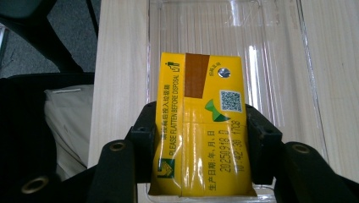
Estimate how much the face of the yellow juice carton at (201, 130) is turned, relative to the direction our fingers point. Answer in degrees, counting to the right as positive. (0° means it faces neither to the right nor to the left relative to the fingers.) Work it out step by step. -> Normal (right, down, forward): x=-0.02, y=-0.31, z=-0.95
Fingers: x=-0.01, y=-0.29, z=0.96
Result: -2
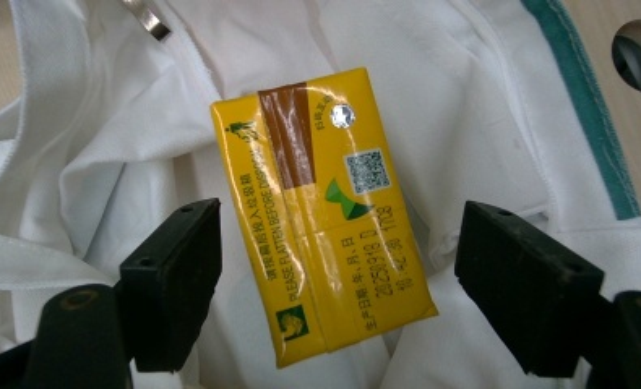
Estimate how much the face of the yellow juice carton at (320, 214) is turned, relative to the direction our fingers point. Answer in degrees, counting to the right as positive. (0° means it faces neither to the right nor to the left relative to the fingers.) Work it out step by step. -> Normal (right, down, forward): x=0.16, y=-0.10, z=-0.98
Fingers: x=-0.05, y=-0.29, z=0.95
Result: 7
